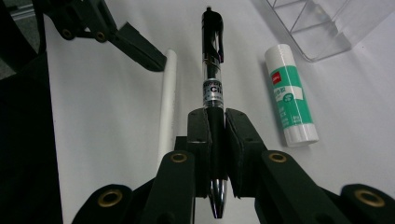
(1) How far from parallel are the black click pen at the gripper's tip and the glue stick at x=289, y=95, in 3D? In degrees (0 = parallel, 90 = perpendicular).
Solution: 6°.
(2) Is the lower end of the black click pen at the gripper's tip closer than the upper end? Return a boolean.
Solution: True
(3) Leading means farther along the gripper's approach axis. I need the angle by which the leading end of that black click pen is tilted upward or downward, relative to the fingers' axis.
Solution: Up by 47°.
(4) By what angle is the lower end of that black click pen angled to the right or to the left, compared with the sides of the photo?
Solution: Right by 3°.
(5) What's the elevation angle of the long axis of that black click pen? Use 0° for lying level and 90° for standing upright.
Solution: 3°.
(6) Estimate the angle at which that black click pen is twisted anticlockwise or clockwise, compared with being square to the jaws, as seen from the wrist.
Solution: Anticlockwise by 1°.
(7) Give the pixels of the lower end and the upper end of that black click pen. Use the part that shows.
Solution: x=220, y=217 and x=209, y=6
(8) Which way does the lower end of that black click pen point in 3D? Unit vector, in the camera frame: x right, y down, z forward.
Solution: x=0.01, y=0.91, z=-0.42
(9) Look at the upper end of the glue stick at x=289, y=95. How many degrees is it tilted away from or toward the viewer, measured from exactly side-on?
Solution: Away by 22°.
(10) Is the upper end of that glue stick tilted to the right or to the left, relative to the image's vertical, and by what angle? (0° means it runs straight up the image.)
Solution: Left by 15°.
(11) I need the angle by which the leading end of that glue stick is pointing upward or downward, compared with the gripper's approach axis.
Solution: Up by 51°.
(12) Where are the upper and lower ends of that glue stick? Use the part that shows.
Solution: x=276, y=45 and x=303, y=145
